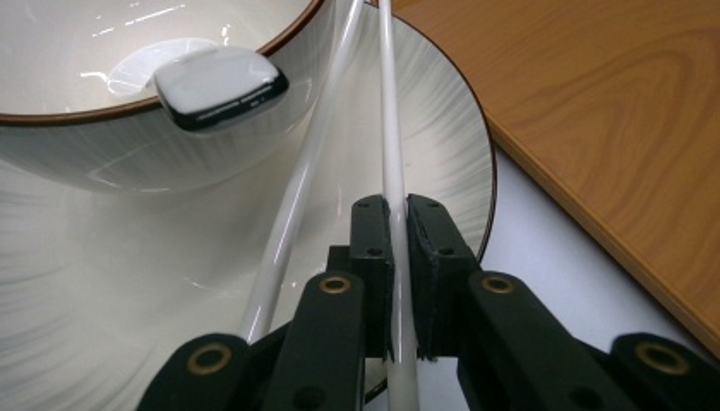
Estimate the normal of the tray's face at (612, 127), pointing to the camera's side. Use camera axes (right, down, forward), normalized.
x=0.02, y=-0.48, z=-0.88

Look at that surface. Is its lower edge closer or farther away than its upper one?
closer

